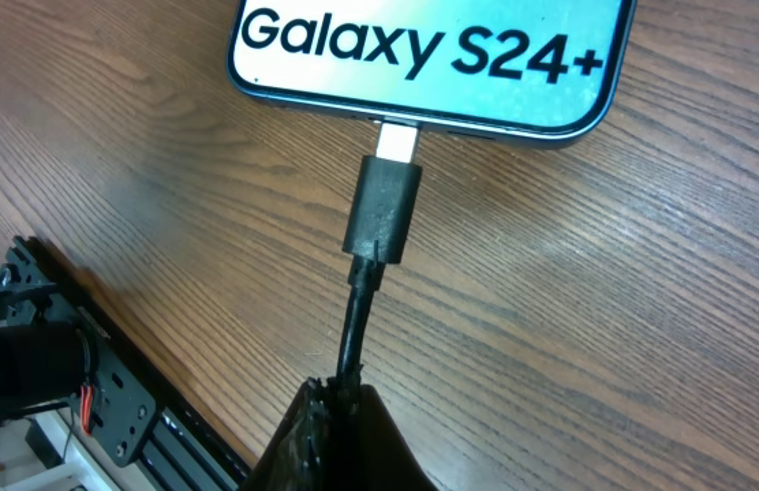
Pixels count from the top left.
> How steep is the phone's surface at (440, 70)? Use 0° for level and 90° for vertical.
14 deg
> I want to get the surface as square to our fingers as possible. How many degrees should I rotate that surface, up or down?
turn it down by 21 deg
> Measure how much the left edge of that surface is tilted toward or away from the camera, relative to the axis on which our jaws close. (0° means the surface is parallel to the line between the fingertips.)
away from the camera by 12 deg
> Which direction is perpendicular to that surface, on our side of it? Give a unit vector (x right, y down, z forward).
x=-0.15, y=0.05, z=-0.99
